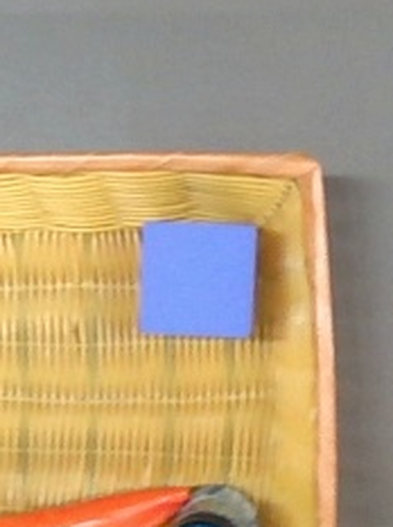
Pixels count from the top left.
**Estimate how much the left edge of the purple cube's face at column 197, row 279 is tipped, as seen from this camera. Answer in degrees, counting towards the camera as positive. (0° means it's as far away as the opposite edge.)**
-8

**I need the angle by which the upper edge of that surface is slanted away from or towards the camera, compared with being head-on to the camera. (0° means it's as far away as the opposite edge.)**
towards the camera by 2°

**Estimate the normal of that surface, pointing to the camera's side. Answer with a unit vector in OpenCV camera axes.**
(-0.14, 0.01, -0.99)

